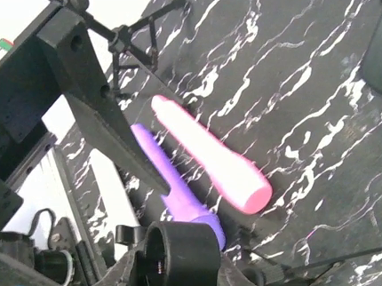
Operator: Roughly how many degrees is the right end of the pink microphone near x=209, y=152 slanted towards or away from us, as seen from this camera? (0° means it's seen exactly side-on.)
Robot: towards us by 48°
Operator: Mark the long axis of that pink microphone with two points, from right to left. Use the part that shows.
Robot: x=264, y=207 and x=153, y=97
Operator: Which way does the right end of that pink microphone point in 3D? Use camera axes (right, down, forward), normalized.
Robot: x=0.46, y=0.47, z=-0.75
